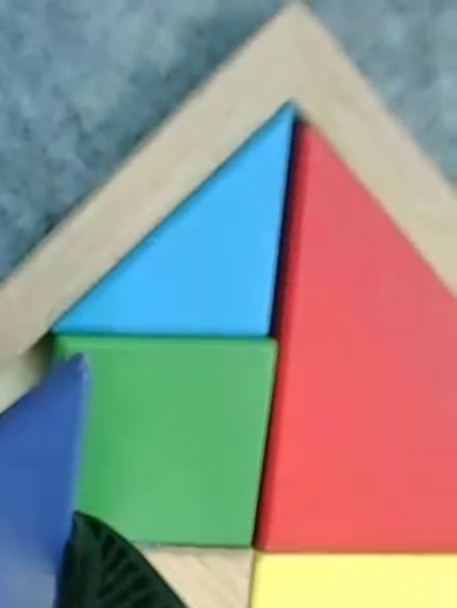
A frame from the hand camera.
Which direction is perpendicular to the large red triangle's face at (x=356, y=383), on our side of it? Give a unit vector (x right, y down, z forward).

(0.35, 0.11, -0.93)

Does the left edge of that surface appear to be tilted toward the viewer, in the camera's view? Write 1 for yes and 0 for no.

1

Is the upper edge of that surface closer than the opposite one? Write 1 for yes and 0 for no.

1

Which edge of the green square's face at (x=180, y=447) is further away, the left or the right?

Right

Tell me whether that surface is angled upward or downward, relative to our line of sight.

Down

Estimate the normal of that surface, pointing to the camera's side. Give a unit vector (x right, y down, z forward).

(0.34, 0.11, -0.94)

